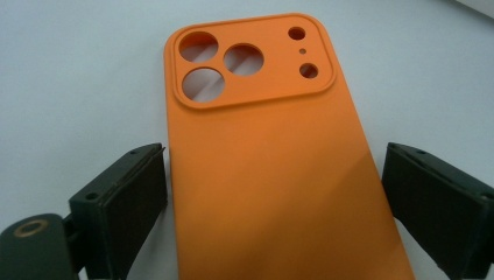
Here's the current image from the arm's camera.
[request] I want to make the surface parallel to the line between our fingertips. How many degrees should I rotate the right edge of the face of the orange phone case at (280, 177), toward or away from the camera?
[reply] 0°
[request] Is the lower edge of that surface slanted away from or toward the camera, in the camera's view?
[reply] Toward the camera
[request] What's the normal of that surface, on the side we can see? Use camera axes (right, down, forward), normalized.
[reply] (0.01, -0.31, -0.95)
